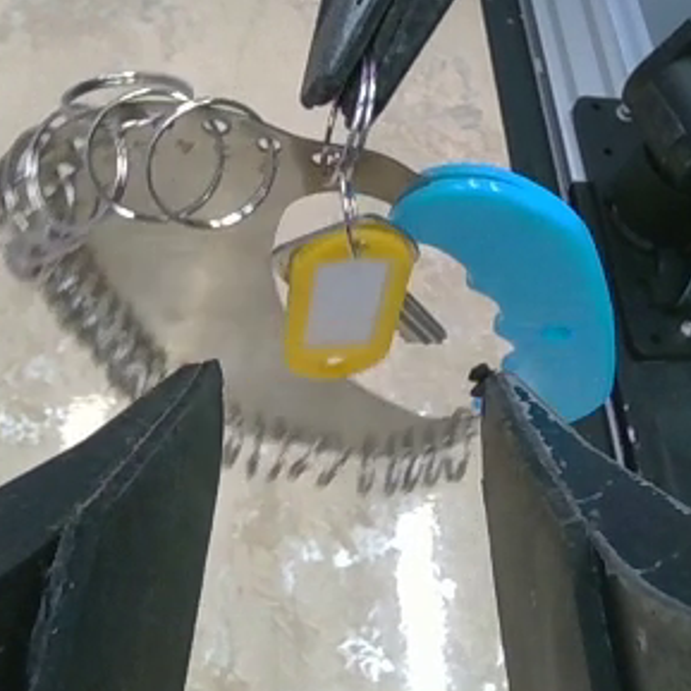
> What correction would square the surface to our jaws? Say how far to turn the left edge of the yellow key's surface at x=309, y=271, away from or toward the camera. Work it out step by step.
Normal (right, down, forward): x=0.21, y=0.66, z=-0.72
Line between the fingertips: x=1.00, y=0.01, z=-0.04
Result: turn it away from the camera by 14°
